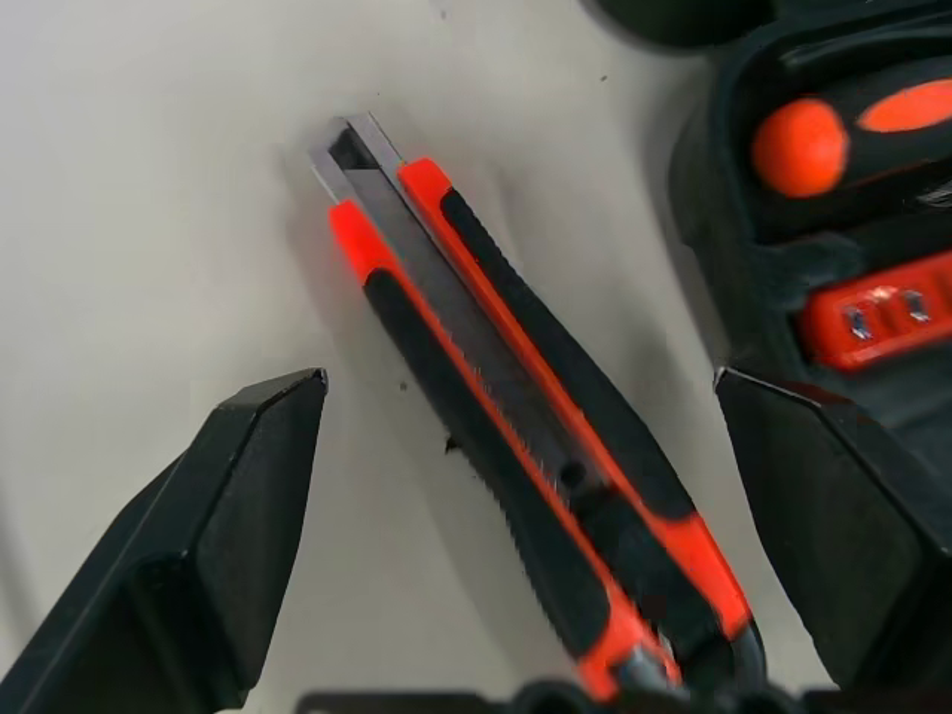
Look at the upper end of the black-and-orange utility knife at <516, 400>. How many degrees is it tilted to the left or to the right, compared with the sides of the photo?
33° left
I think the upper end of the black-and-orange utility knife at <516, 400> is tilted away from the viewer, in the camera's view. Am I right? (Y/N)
Y
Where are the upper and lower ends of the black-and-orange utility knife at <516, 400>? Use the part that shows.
<338, 121> and <714, 710>
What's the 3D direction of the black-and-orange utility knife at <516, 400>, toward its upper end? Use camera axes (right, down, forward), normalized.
x=-0.50, y=-0.80, z=0.33
